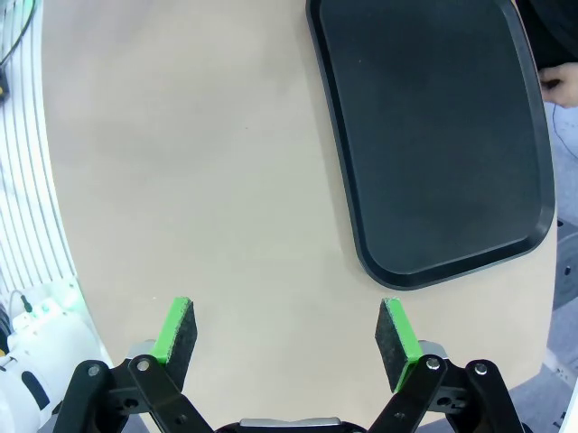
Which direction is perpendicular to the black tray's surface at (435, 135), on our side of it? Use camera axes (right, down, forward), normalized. [0.02, 0.16, -0.99]
